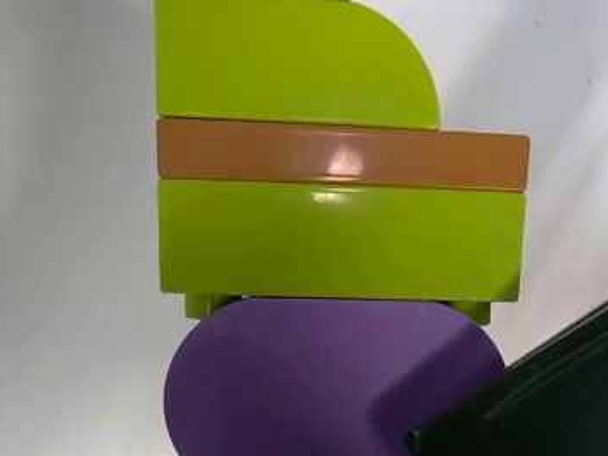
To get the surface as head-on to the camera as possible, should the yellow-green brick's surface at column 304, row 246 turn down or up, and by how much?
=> Turn it down by 3°
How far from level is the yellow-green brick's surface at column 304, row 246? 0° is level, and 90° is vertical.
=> 29°
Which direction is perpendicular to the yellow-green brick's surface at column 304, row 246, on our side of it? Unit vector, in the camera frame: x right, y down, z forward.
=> (-0.02, -0.09, -1.00)
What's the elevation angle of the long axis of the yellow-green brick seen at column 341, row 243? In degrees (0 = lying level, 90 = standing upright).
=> 28°
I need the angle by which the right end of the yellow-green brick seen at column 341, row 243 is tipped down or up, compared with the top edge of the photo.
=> Down by 2°
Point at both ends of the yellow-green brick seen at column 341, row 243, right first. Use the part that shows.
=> column 522, row 250 and column 159, row 237
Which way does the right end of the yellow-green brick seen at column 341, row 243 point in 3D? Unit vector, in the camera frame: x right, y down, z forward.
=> (1.00, 0.03, -0.01)
